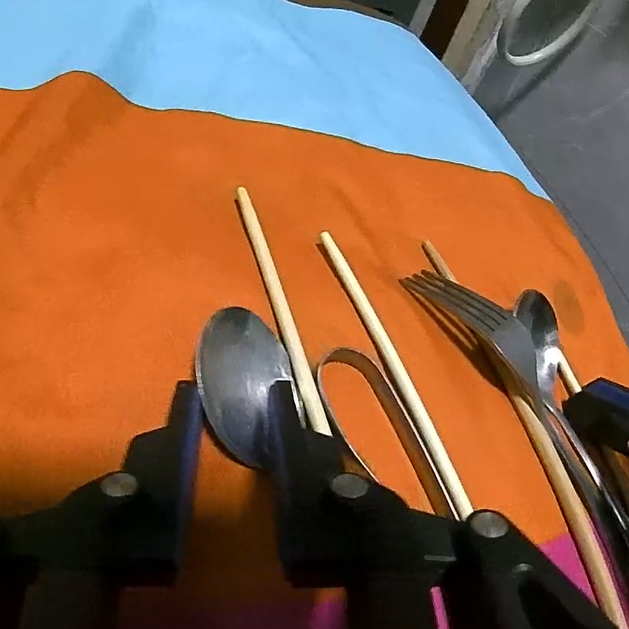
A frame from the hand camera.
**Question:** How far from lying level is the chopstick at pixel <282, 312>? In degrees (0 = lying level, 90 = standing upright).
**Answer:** 3°

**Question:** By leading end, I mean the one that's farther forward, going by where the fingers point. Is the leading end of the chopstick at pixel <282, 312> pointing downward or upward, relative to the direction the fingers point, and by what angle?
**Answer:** 40° upward

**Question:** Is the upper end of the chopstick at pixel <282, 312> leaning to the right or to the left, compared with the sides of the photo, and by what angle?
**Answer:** 19° to the left

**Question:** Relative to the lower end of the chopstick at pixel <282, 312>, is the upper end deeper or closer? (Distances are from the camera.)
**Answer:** deeper

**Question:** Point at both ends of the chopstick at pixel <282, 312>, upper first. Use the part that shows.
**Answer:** <238, 187> and <323, 437>

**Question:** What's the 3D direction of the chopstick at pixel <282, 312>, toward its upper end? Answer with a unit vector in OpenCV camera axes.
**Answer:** (-0.32, -0.84, 0.43)

